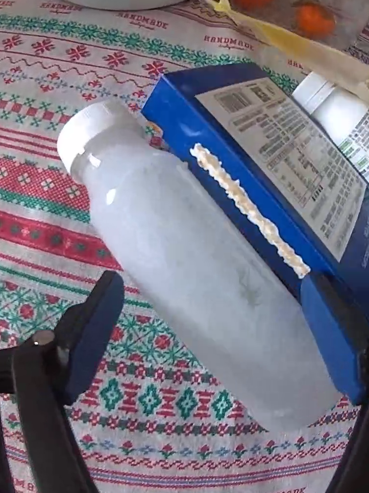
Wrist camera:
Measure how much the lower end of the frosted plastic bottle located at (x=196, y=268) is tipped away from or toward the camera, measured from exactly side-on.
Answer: Toward by 2 deg.
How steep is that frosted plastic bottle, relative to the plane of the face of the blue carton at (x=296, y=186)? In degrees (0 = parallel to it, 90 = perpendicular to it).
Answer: 5 deg.
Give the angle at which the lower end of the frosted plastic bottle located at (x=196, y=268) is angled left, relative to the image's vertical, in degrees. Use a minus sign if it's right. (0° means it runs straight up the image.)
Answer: -39
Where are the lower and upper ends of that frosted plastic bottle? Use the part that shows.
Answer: (x=323, y=414) and (x=80, y=111)
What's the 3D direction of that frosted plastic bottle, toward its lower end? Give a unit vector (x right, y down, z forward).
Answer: [0.61, 0.78, -0.11]
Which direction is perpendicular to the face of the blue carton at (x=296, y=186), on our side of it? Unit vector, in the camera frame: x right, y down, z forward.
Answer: [0.45, -0.36, -0.82]
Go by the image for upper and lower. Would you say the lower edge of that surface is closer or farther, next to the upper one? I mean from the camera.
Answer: Closer.
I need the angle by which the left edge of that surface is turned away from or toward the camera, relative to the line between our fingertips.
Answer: Toward by 30 deg.
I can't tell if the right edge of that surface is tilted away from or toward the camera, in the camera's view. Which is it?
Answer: Away.
